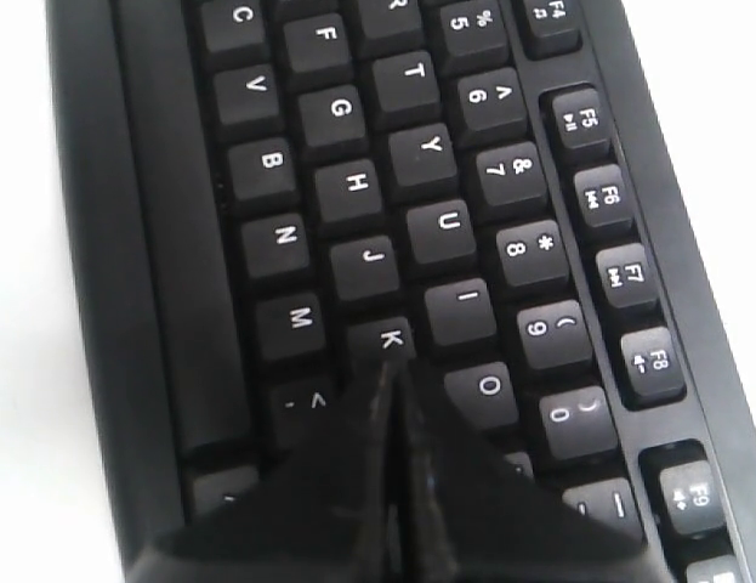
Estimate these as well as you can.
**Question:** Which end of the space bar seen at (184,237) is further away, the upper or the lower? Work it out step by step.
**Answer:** Ends: lower (212,449); upper (151,10)
Axis, upper to lower (right, down, forward): [0.18, 0.97, -0.13]
Result: the upper end

